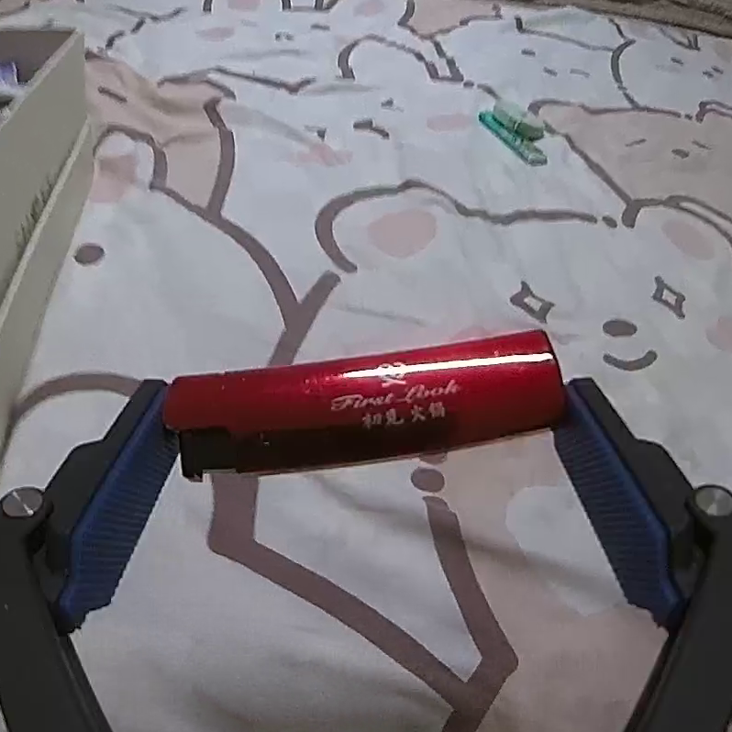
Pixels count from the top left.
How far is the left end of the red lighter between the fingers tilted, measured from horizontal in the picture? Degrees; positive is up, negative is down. -8
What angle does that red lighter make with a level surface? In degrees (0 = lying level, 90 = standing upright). 8°.
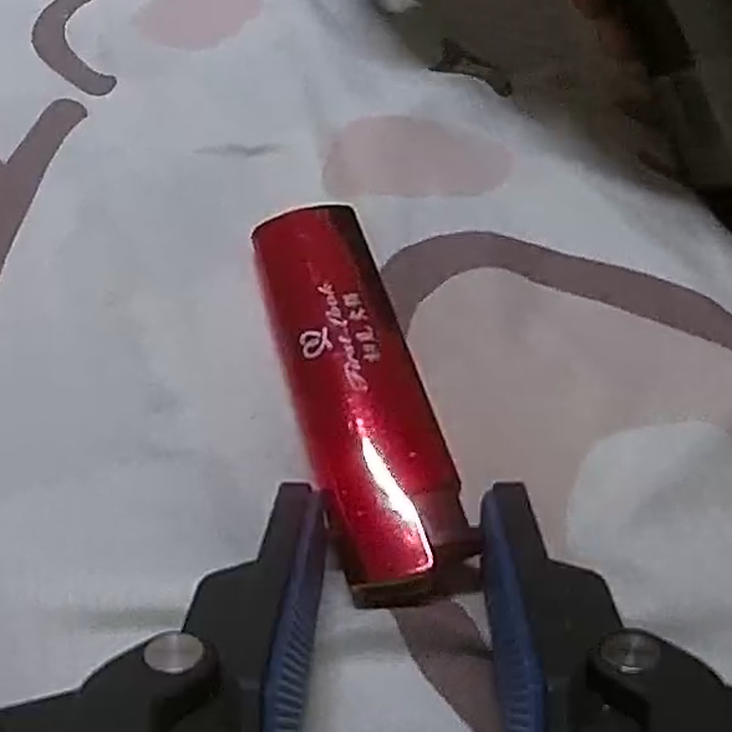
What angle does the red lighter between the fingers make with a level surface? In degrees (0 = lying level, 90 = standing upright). 1°.
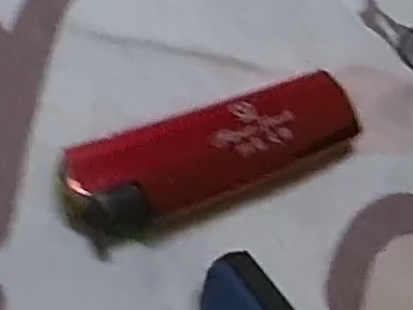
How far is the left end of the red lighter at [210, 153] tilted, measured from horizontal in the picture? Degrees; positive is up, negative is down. -22
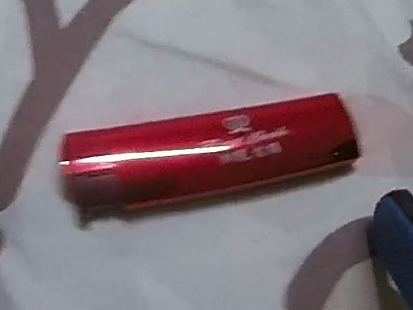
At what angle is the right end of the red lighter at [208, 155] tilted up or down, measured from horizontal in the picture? 11° up.
